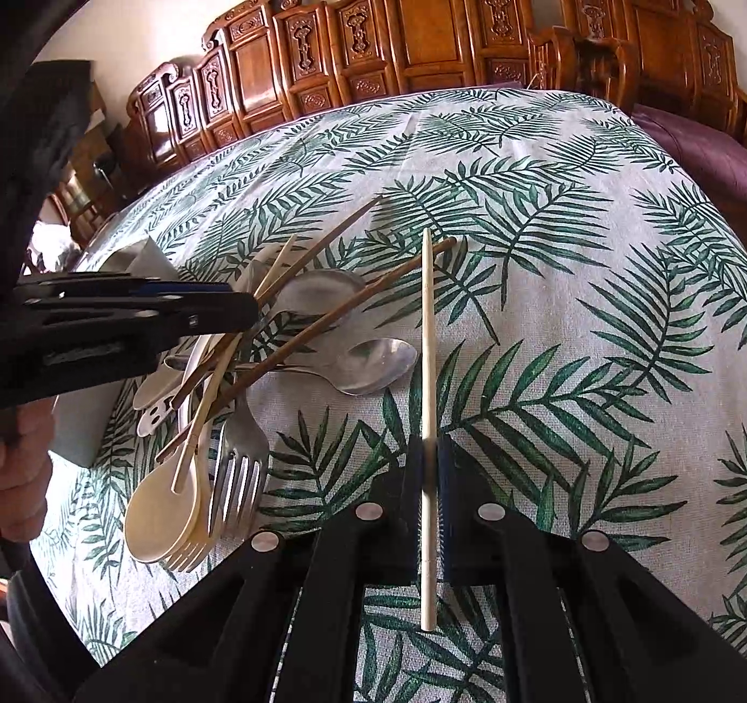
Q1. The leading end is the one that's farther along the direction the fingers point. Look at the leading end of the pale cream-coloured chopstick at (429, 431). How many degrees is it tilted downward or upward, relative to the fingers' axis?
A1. Up by 44°

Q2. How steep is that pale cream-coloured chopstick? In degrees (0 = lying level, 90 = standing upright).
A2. 0°

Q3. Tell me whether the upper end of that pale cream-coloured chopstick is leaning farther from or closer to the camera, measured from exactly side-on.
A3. Farther

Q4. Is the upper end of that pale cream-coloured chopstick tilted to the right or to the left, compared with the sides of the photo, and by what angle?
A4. Left by 1°

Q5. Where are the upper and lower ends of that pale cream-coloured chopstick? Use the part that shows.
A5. (427, 228) and (431, 630)

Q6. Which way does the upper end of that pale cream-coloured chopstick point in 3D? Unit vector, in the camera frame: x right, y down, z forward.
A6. (0.08, -0.83, 0.55)

